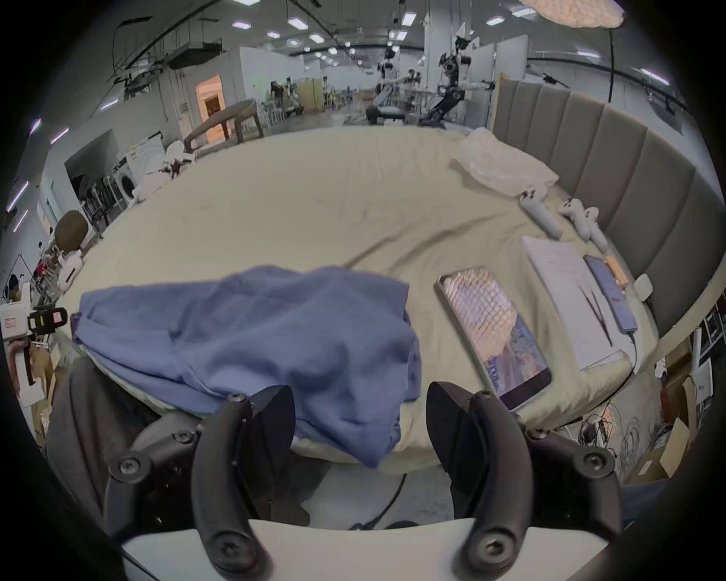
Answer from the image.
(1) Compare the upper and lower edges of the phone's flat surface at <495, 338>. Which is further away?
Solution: the upper edge
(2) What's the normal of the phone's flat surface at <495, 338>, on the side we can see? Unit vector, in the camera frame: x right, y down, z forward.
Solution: (-0.04, -0.63, -0.78)
